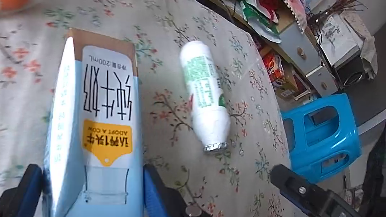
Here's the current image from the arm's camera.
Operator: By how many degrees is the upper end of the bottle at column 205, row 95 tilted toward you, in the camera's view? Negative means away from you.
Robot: -24
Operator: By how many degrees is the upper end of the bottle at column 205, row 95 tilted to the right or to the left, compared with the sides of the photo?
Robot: 12° left.
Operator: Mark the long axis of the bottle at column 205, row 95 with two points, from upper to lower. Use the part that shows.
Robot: column 191, row 41 and column 214, row 151
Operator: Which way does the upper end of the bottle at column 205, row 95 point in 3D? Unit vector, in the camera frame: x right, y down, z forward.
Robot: x=-0.16, y=-0.93, z=0.34
